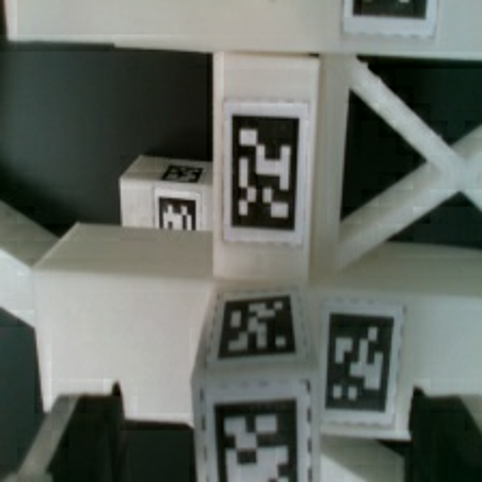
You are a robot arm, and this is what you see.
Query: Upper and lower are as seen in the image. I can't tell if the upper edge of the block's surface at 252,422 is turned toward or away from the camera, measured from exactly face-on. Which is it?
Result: toward
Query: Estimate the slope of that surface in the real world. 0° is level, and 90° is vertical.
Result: 2 degrees
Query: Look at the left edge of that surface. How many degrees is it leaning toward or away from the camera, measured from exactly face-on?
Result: 2 degrees away
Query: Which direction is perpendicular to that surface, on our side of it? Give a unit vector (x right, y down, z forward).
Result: (-0.06, 0.30, -0.95)
